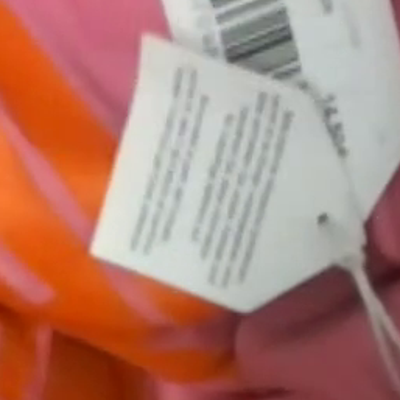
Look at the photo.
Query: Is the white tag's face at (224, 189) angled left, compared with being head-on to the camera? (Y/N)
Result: Y
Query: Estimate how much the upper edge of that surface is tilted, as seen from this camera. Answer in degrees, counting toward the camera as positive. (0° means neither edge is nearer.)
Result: -1
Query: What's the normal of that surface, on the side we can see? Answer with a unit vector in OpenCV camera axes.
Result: x=-0.17, y=-0.02, z=-0.99
